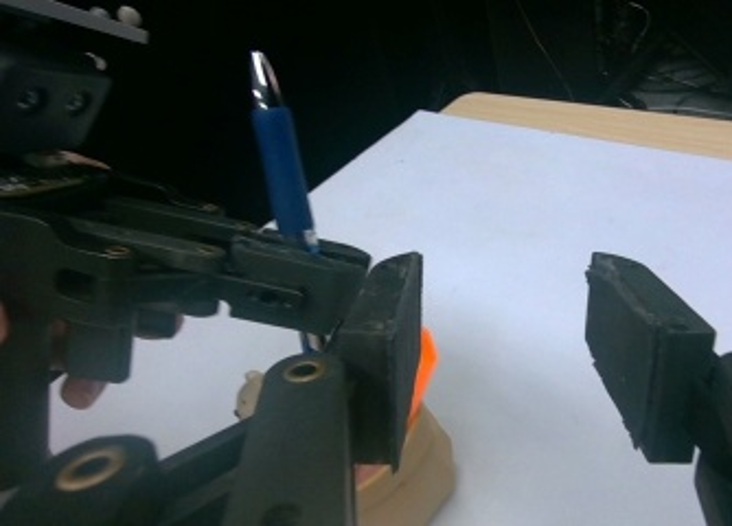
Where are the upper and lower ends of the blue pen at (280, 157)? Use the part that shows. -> (259, 50) and (299, 254)
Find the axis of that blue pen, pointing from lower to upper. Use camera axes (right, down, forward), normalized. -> (-0.15, -0.95, -0.27)
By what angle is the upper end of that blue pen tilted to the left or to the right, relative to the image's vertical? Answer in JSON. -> {"direction": "left", "degrees": 11}
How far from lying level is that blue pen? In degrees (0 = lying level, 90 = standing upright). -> 63 degrees
